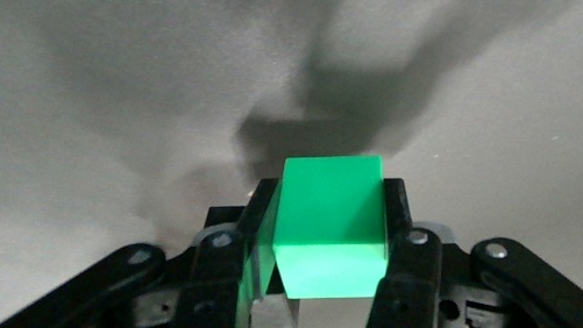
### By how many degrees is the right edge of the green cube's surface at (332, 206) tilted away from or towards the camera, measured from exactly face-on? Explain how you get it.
Normal (right, down, forward): x=-0.10, y=-0.64, z=-0.76
Result: Towards by 3°.

